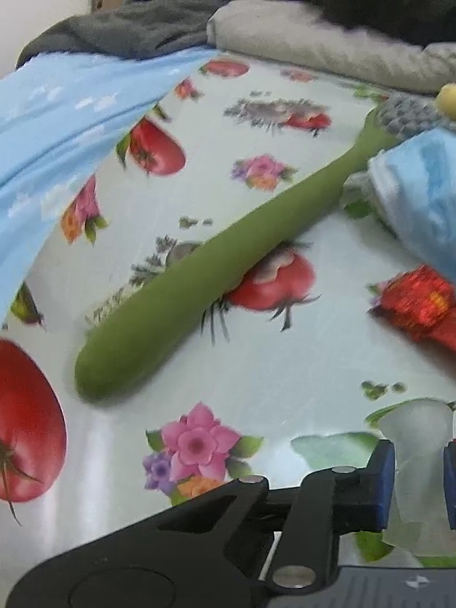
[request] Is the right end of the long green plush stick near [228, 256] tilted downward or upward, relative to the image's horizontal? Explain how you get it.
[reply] Ends: right [398, 140]; left [81, 396]
Result: Up.
